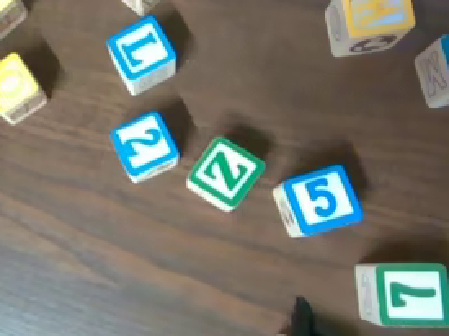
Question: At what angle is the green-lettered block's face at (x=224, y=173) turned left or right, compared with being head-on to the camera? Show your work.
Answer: Normal (right, down, forward): (0.11, -0.14, -0.98)
Result: 6 deg right

